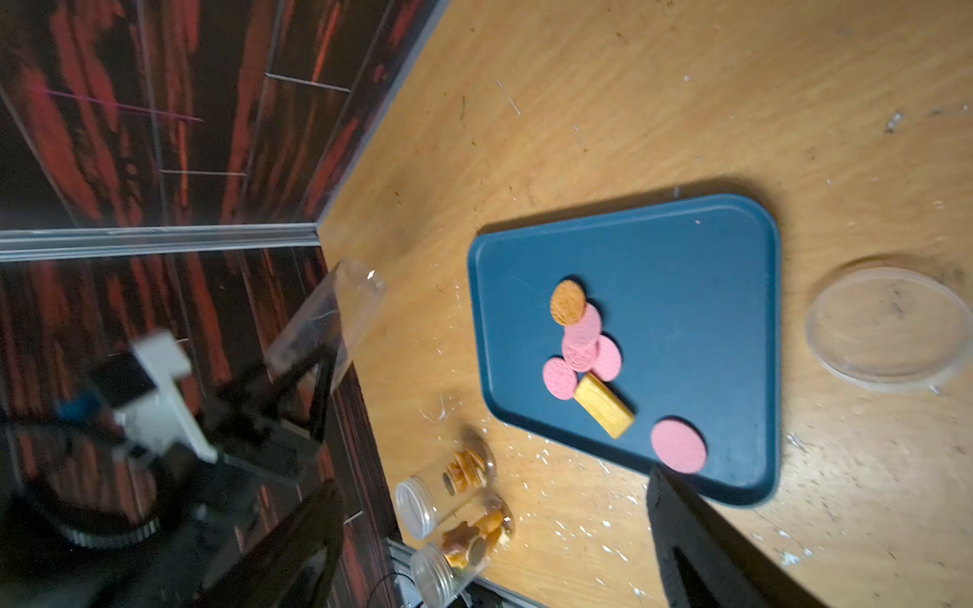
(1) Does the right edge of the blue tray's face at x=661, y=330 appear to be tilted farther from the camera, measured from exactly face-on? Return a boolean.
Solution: False
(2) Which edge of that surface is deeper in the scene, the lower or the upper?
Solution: The lower edge.
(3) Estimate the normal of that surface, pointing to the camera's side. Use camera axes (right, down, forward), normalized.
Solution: x=-0.72, y=0.17, z=-0.67
